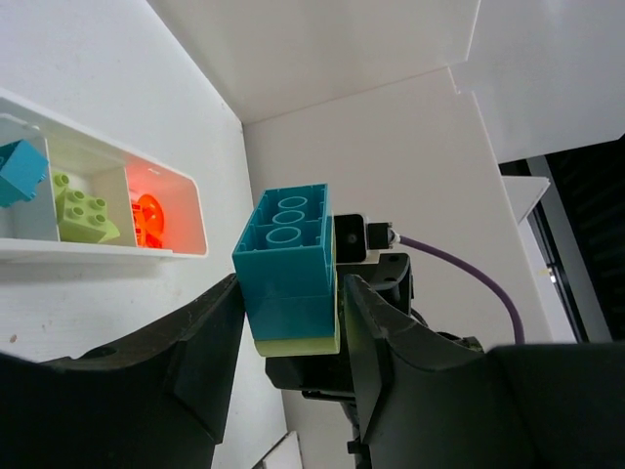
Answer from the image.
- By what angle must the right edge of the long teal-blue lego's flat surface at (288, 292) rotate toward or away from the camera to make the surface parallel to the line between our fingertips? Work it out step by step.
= Normal (right, down, forward): x=0.02, y=0.53, z=-0.85
Line between the fingertips: x=1.00, y=-0.01, z=-0.01
Result: turn it toward the camera by 1 degree
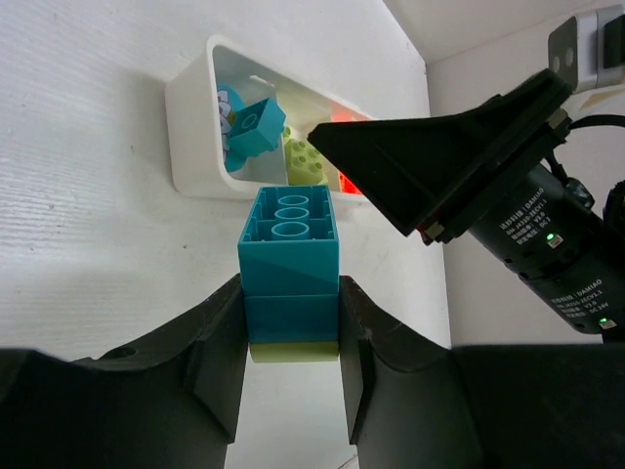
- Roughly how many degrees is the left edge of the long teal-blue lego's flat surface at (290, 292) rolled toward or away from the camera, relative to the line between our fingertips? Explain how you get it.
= Normal (right, down, forward): x=0.01, y=0.36, z=-0.93
Line between the fingertips: x=1.00, y=-0.01, z=-0.01
Result: toward by 1 degree
